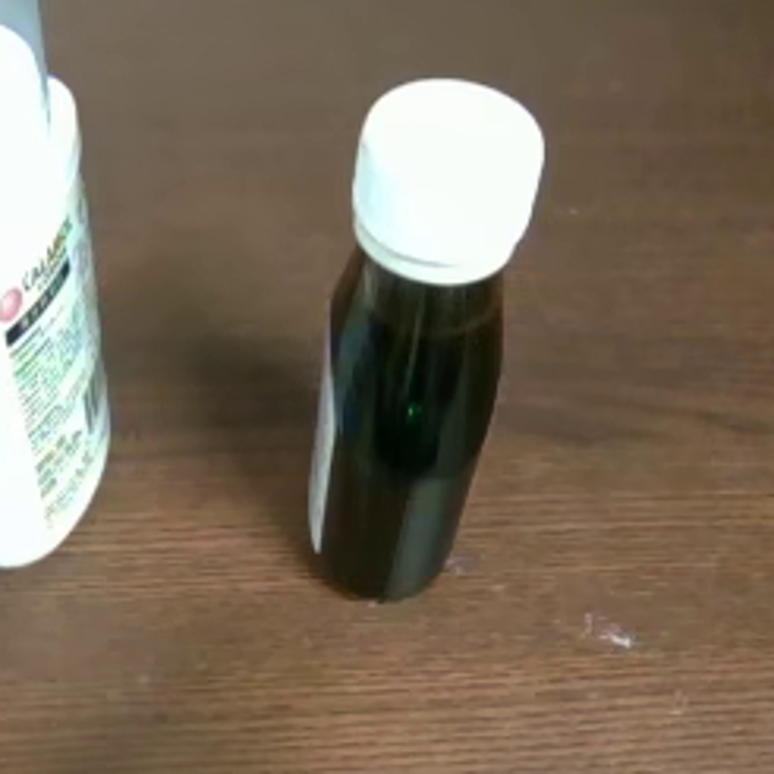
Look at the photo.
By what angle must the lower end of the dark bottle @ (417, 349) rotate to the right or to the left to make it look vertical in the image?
Turn it right by 9°.
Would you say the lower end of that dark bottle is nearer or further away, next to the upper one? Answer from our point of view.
Further away.
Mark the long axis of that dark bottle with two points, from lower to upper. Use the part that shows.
(378, 599) and (457, 82)
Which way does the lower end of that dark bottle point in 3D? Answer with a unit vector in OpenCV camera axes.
[-0.10, 0.79, 0.61]
